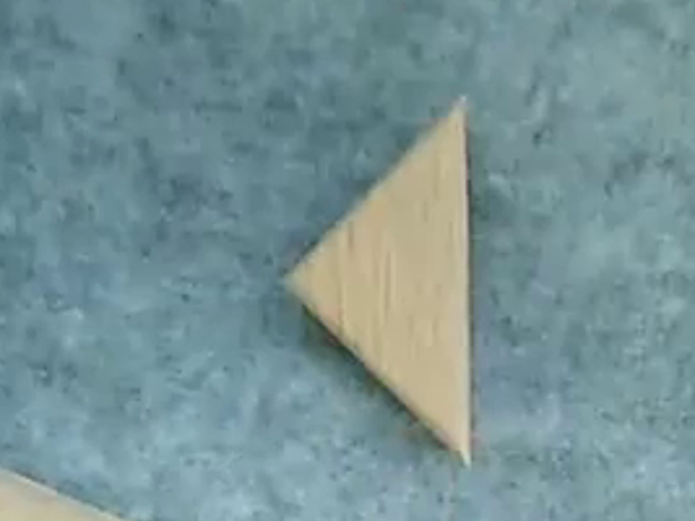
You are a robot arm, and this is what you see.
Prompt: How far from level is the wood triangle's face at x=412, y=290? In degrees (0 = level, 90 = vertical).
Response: 2 degrees

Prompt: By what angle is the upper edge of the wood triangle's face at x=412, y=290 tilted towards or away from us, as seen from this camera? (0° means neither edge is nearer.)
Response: Away by 2 degrees

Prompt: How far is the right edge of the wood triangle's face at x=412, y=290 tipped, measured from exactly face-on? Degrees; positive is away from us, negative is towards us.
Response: -2

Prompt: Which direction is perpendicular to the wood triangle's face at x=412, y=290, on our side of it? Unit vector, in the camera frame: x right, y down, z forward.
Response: (-0.09, -0.05, -0.99)

